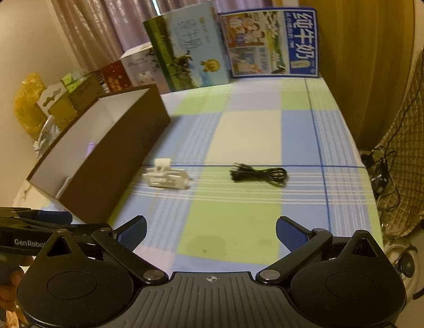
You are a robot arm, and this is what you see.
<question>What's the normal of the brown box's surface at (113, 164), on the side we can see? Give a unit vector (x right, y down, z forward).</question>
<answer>[0.93, 0.10, -0.37]</answer>
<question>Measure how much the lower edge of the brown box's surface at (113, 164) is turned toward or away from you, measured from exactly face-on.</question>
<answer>away by 7 degrees</answer>
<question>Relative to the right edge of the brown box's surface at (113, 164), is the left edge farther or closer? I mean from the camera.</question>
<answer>closer</answer>
